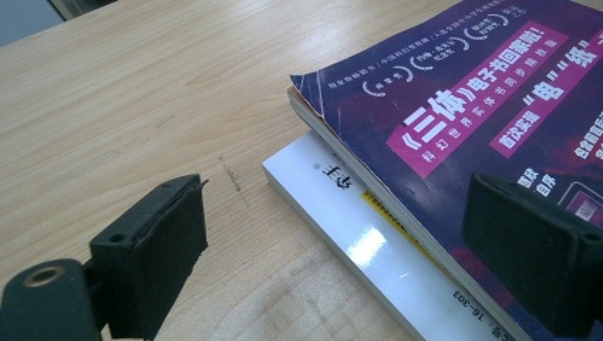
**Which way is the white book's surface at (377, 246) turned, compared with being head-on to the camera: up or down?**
up

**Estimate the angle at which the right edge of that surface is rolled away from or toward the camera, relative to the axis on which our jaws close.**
7 deg toward

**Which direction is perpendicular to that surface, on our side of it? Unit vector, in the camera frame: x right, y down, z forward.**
[-0.13, -0.53, -0.84]

